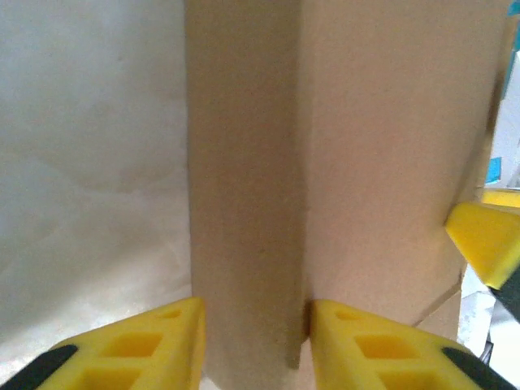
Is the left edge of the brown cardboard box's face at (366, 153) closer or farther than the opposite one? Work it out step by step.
Normal (right, down, forward): (0.65, 0.18, -0.73)
Result: closer

